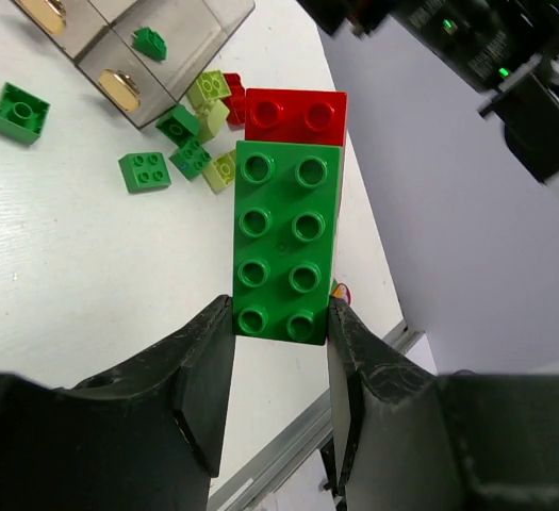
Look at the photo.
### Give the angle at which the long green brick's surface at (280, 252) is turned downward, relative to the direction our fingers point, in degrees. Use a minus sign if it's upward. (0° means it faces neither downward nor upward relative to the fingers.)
-39

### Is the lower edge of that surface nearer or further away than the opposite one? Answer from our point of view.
further away

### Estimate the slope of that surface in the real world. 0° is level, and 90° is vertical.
60 degrees

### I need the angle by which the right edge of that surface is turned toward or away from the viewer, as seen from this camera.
toward by 7 degrees

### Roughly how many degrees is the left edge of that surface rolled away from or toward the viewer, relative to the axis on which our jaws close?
away by 5 degrees

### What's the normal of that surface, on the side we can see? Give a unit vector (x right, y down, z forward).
x=-0.13, y=0.20, z=-0.97

